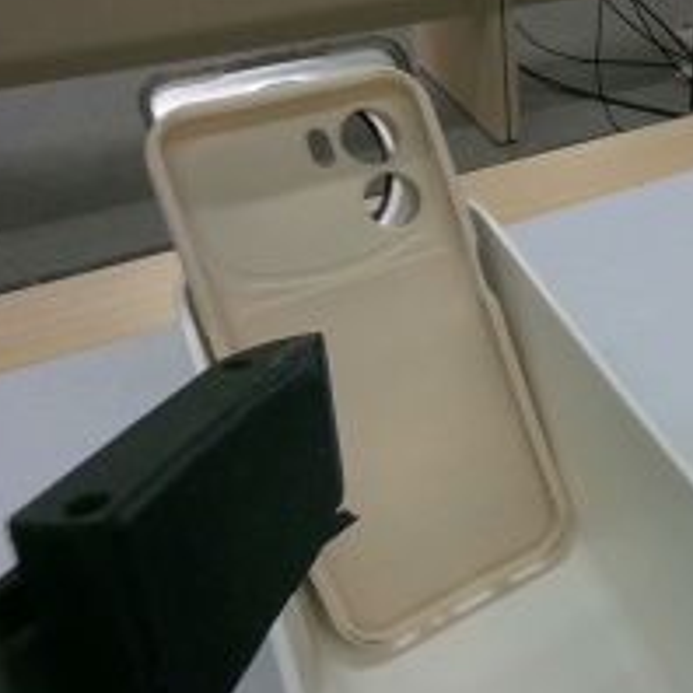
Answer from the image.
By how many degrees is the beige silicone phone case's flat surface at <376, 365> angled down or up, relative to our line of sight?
3° down
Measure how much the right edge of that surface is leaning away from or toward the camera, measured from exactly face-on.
7° away
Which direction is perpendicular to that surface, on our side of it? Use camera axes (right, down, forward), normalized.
(0.09, 0.03, -1.00)
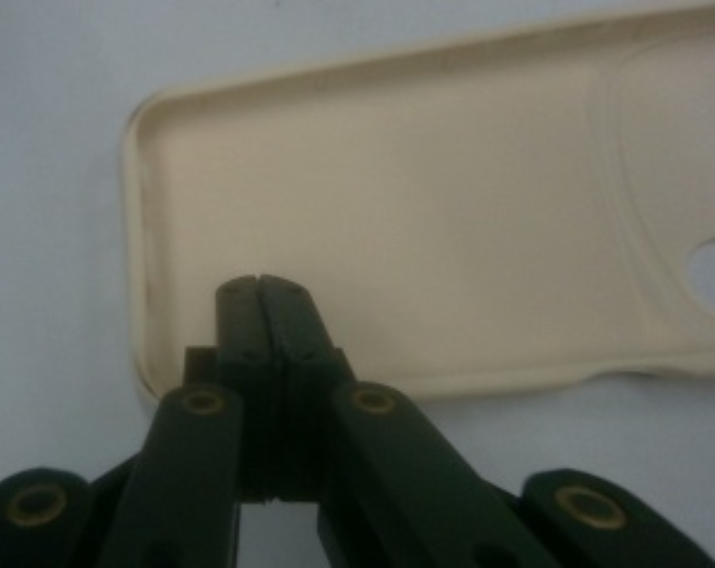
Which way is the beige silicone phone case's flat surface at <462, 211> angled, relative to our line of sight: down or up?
Up
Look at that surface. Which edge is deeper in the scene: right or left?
Right
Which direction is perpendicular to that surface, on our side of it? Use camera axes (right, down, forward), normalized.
(0.12, -0.22, -0.97)
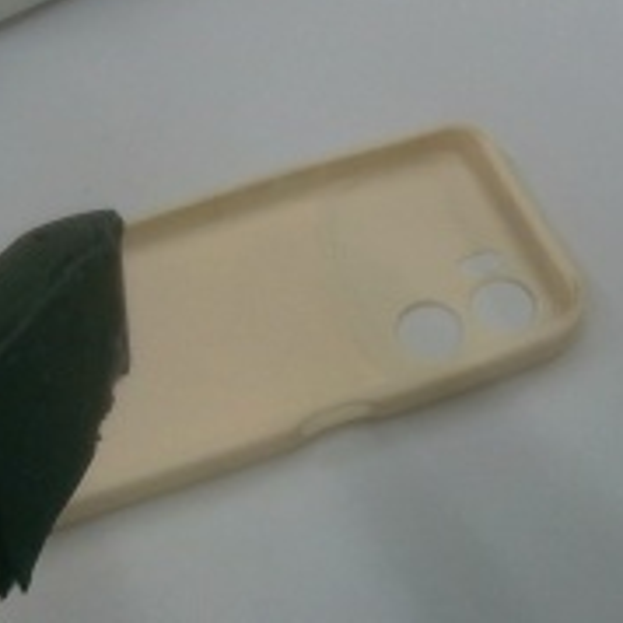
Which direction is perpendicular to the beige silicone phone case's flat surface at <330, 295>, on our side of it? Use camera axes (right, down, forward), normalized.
(-0.15, -0.52, -0.84)
